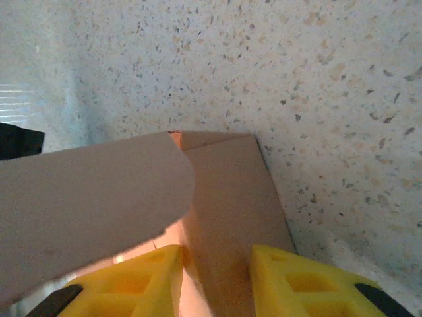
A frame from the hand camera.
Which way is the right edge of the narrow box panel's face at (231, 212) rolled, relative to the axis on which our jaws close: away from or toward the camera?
Away
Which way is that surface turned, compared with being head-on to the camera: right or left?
Right
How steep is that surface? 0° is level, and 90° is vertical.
82 degrees
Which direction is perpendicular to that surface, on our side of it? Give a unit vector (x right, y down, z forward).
(0.57, -0.22, -0.79)
